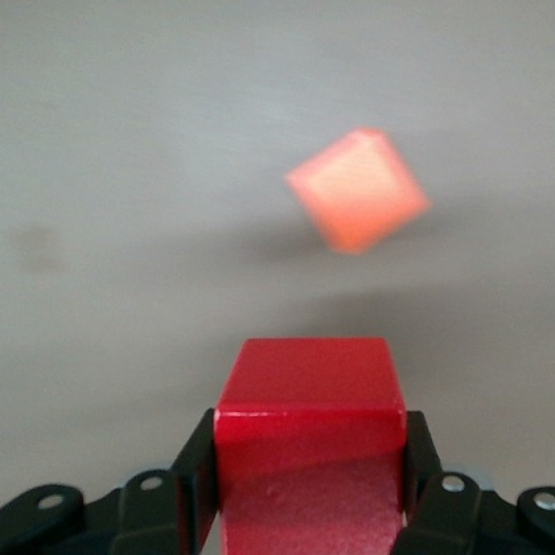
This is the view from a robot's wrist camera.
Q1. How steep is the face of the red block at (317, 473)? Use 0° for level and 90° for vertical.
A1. 4 degrees

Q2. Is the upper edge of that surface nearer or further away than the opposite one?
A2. nearer

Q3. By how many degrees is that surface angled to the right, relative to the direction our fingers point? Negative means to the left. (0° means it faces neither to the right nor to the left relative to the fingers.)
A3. 0

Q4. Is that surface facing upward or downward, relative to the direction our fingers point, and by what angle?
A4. downward by 6 degrees

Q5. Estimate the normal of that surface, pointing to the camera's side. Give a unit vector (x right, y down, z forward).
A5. [-0.13, 0.26, -0.96]

